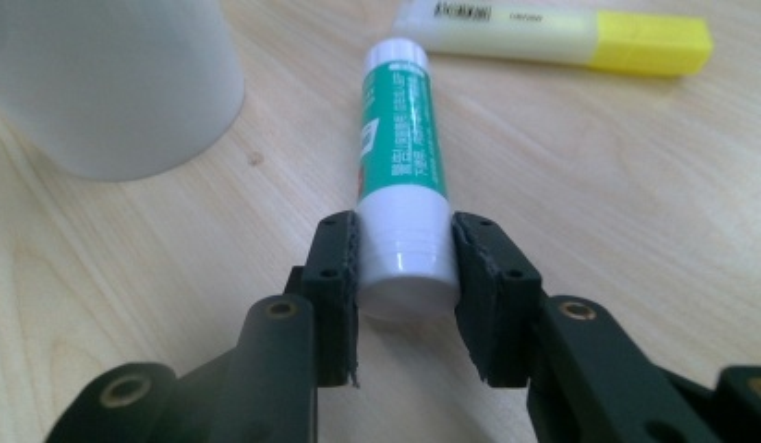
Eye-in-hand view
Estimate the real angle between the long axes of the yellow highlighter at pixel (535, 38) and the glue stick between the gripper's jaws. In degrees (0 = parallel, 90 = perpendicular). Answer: 78°
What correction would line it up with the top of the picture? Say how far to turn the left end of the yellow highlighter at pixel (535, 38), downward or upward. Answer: Turn it down by 2°
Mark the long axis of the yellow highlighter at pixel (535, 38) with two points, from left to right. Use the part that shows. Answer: (393, 32) and (714, 44)
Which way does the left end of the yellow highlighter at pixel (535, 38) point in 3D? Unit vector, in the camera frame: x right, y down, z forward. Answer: [-0.98, -0.12, 0.14]
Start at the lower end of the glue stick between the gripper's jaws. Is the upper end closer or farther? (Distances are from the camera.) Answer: Farther
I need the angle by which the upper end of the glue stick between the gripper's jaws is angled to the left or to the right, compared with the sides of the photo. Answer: Left by 4°
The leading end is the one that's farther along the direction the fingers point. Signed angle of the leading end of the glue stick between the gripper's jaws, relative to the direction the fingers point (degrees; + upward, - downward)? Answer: 38
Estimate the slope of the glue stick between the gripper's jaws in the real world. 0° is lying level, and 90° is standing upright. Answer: 2°
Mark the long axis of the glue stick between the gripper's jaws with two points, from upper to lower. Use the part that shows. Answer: (390, 39) and (409, 320)
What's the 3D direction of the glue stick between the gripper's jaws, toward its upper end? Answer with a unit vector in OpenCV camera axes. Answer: [-0.03, -0.83, 0.56]
